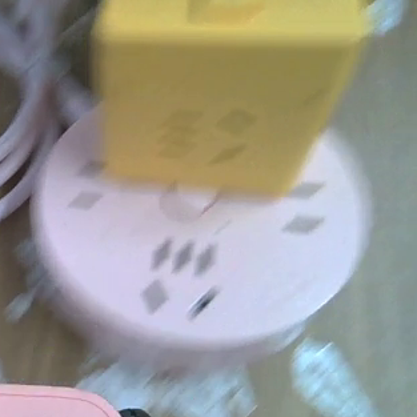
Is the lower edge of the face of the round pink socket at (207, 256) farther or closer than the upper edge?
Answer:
Closer
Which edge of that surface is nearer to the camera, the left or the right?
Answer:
Left
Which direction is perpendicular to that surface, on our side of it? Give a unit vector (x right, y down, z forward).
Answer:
(0.15, -0.51, -0.85)
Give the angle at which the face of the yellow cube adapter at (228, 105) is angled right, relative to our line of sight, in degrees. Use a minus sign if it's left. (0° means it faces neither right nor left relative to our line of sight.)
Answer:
-2
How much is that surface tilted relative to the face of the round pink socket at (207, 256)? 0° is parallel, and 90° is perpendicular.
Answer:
87°
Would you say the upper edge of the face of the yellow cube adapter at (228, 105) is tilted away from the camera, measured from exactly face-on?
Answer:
No
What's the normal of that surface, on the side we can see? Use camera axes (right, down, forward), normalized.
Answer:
(-0.07, 0.82, -0.57)
